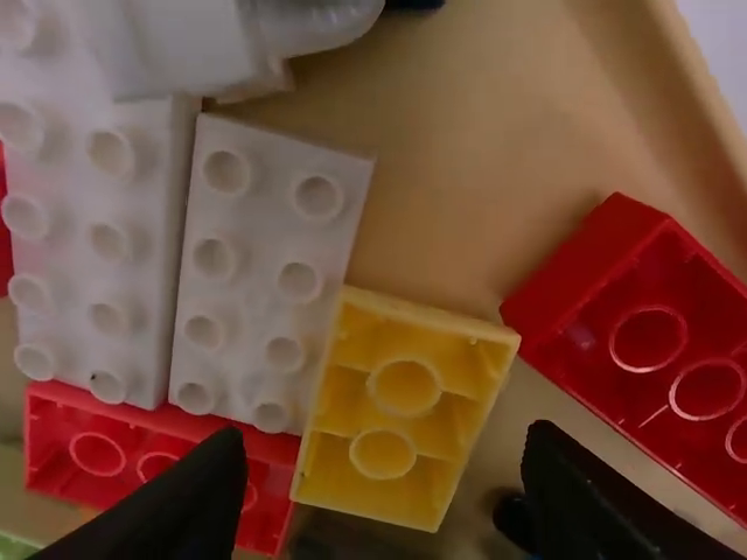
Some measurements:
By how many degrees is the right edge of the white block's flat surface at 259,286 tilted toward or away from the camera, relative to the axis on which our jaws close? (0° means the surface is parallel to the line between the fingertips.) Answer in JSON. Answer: {"direction": "toward", "degrees": 3}
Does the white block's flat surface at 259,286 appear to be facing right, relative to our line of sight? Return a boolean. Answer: False
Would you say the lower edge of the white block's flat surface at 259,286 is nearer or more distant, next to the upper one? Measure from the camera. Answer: More distant.
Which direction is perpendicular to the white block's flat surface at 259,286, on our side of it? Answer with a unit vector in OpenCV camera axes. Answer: (-0.08, 0.36, -0.93)
